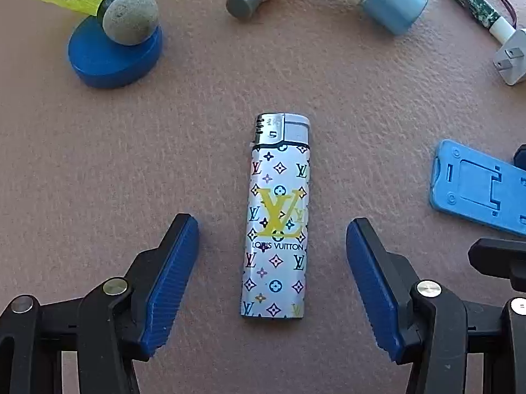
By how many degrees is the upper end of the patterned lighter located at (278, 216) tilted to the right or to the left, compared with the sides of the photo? 2 degrees to the right
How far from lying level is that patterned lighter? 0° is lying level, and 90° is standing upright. 1 degree
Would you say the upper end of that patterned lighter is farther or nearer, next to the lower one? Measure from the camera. Farther
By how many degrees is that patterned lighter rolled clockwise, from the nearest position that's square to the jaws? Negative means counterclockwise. 3
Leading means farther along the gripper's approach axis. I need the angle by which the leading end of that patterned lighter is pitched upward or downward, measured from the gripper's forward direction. 50 degrees upward
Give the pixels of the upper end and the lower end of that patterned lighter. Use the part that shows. (282, 113) and (273, 318)
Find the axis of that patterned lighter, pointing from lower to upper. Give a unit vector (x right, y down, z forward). x=0.06, y=-0.97, z=0.24
